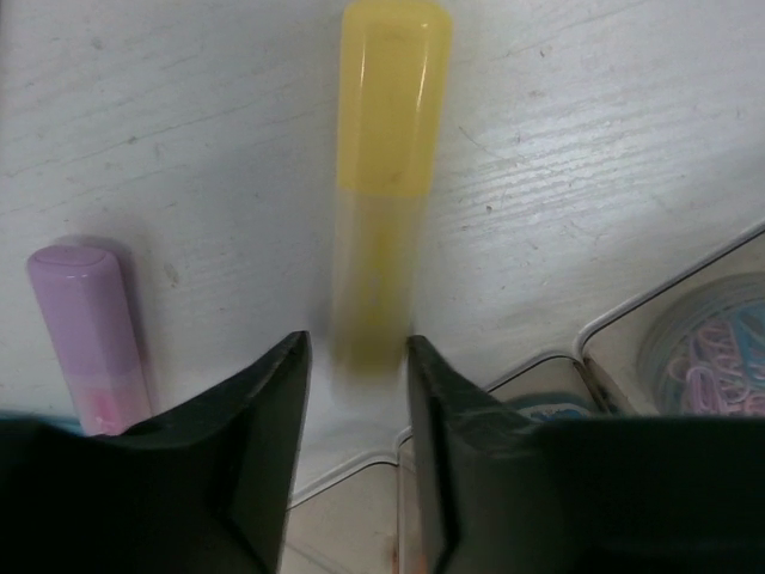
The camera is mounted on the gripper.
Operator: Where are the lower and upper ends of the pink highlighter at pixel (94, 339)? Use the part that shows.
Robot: (120, 433) and (69, 243)
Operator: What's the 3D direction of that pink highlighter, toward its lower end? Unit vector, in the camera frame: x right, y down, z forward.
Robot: (-0.12, 0.84, 0.53)
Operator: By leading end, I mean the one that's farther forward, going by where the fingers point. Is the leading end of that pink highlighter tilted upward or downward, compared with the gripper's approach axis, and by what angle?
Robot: up by 72 degrees
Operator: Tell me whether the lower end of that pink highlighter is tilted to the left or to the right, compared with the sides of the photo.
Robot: right
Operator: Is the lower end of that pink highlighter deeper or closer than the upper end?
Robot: deeper
